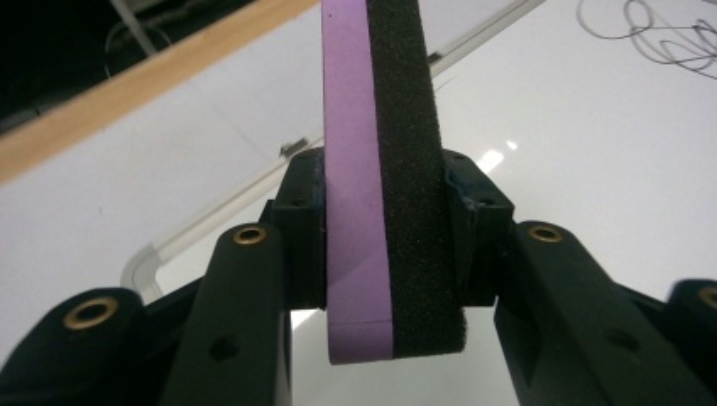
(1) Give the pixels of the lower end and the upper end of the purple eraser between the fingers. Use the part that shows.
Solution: (359, 361) and (346, 0)
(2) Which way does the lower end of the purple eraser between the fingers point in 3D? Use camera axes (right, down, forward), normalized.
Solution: (0.04, 0.94, -0.33)
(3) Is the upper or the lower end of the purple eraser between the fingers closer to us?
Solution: Lower.
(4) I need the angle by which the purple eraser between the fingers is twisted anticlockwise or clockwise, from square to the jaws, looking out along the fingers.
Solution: 3 degrees anticlockwise.
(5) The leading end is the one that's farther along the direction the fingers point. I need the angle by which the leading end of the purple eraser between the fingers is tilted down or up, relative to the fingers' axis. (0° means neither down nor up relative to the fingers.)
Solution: 53 degrees up.
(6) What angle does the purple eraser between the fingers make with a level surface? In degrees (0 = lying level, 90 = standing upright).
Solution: 15 degrees.
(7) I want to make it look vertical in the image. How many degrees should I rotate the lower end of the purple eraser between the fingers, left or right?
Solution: Turn it 2 degrees left.
